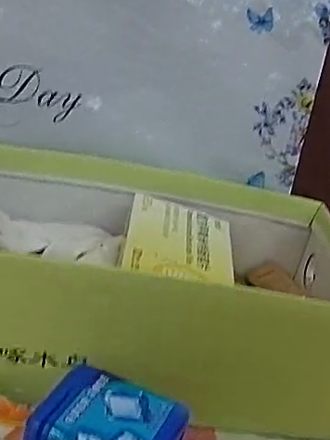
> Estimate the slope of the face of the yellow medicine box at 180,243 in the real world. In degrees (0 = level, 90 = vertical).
7 degrees
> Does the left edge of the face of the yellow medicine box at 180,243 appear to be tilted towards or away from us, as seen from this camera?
towards
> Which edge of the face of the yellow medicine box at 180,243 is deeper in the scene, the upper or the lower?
upper
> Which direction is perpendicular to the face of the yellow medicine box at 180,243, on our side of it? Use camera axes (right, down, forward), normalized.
(0.31, -0.84, -0.44)
